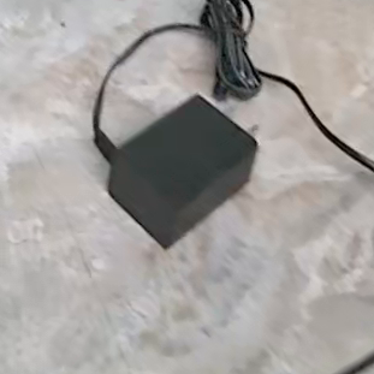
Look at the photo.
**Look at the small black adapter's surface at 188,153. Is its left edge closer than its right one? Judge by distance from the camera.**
yes

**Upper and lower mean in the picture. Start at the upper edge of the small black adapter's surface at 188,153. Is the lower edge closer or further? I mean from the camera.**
closer

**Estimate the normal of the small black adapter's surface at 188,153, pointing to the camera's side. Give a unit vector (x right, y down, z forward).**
(0.13, -0.64, -0.76)

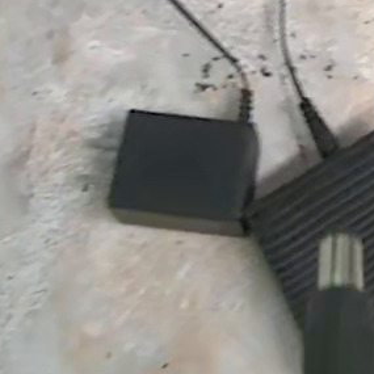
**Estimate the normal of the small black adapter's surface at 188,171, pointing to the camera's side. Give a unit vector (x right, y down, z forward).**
(-0.17, -0.27, -0.95)

